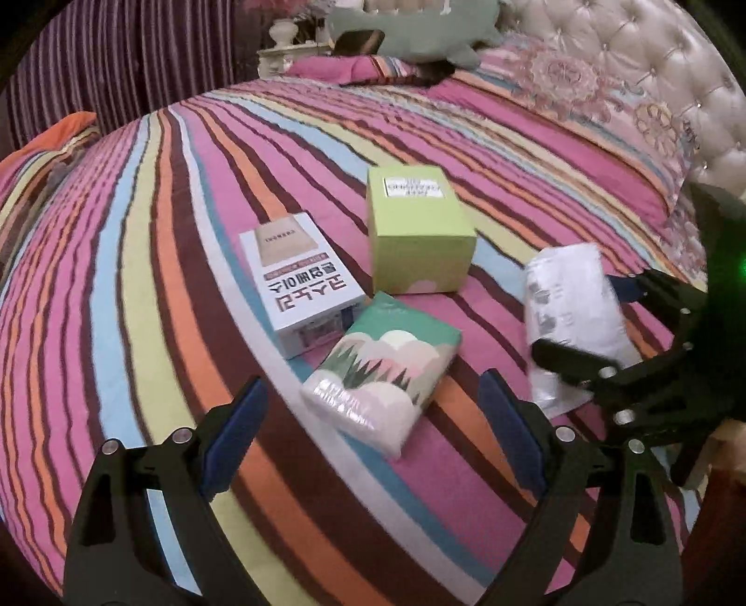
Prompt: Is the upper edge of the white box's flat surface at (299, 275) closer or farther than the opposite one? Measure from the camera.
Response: Farther

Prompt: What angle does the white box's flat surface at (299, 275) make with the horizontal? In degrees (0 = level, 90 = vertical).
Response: 2 degrees

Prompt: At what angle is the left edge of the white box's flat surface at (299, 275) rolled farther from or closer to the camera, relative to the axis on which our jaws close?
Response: 4 degrees closer to the camera

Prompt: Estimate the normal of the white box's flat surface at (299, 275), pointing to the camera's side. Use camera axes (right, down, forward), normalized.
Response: (0.09, -0.59, -0.80)

